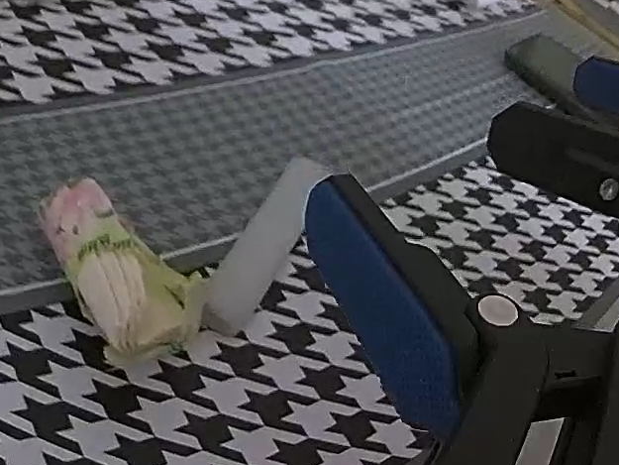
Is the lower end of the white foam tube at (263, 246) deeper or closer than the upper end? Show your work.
Ends: lower (212, 331); upper (309, 158)
Axis, upper to lower (right, down, forward): [-0.29, 0.66, -0.69]
Result: closer
